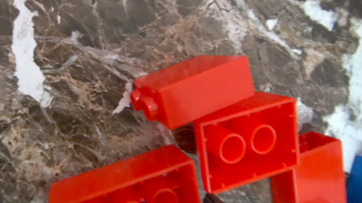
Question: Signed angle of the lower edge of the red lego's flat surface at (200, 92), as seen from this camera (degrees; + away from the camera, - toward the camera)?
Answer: 8

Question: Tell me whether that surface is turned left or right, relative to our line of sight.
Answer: right

